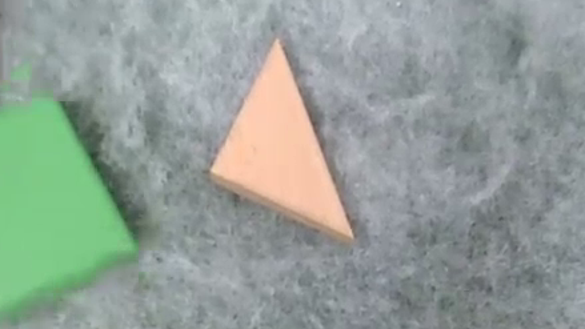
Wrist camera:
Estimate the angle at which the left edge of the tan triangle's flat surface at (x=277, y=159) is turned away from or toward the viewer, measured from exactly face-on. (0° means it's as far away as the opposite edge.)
Toward the viewer by 6 degrees.
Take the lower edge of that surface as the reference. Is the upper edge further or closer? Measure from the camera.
Further.
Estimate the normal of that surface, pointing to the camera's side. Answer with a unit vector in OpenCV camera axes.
[0.12, -0.22, -0.97]
